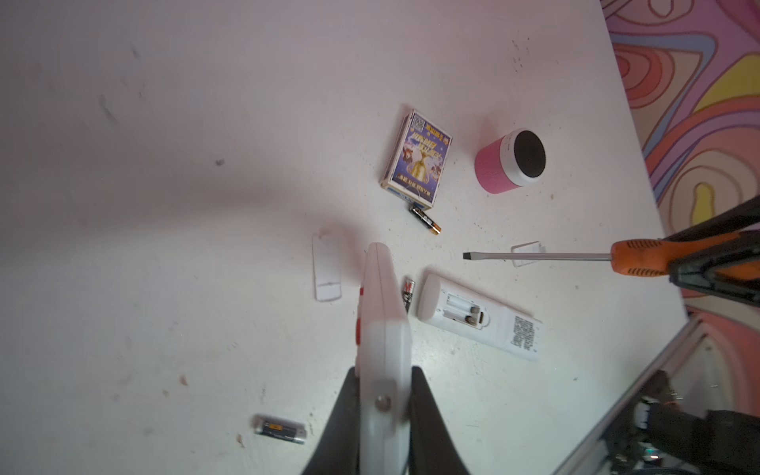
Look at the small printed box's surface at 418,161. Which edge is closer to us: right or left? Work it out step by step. Normal (right, down, forward): (0.40, -0.10, -0.91)
Result: Left
